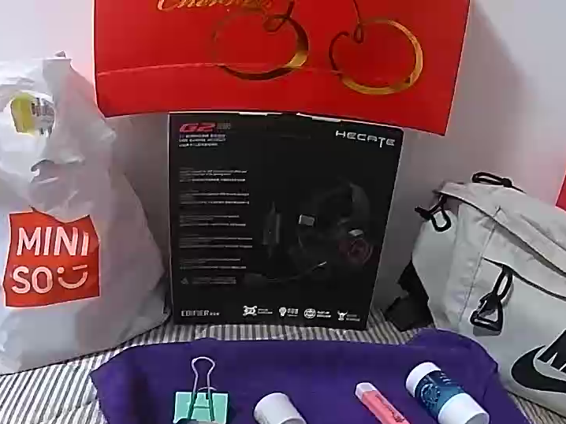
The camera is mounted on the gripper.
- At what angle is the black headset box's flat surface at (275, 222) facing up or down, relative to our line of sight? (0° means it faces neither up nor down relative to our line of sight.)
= down by 17°
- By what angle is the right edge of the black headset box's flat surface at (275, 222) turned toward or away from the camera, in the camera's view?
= away from the camera by 4°
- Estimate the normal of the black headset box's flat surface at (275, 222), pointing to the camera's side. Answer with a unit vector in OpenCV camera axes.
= (0.09, 0.26, -0.96)
